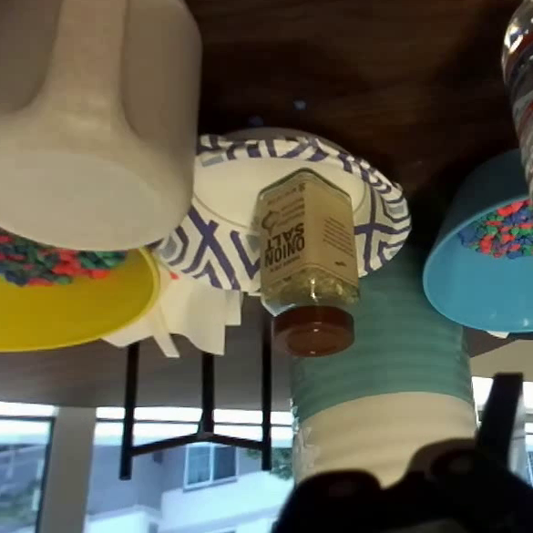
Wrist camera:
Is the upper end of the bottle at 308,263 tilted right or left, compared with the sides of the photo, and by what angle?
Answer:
2° left.
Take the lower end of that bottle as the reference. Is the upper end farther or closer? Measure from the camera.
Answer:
Farther.
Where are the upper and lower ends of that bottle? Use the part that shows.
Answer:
304,169 and 312,356
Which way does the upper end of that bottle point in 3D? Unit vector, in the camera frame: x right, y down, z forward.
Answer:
x=-0.01, y=-0.92, z=0.38
